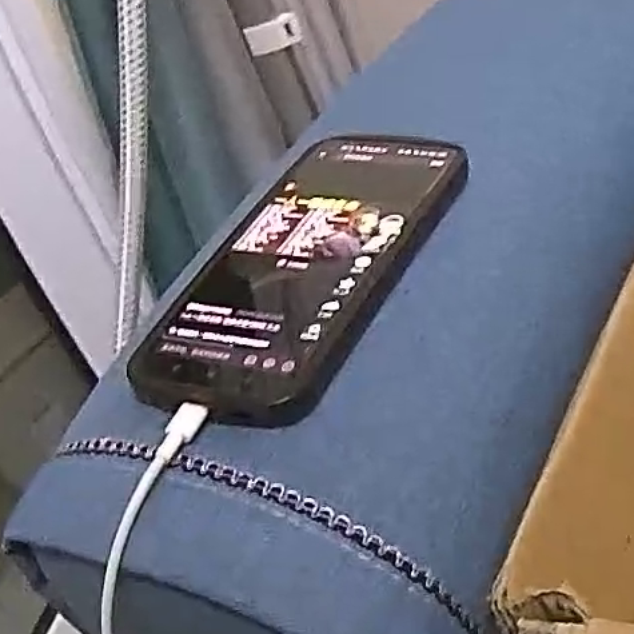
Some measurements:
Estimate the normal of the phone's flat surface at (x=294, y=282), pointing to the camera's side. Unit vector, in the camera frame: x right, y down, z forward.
(-0.23, -0.76, -0.61)

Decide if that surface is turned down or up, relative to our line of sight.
Up.

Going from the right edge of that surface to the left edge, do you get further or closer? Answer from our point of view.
Further.

